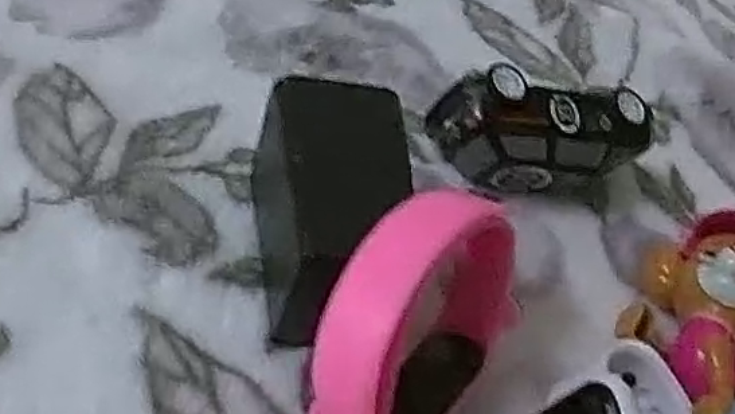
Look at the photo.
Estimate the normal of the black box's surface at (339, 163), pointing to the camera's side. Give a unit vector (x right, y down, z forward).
[0.27, -0.56, -0.78]
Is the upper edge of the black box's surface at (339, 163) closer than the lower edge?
No.
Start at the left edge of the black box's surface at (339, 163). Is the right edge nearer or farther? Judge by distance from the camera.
Farther.
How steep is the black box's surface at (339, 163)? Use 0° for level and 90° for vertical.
7°.
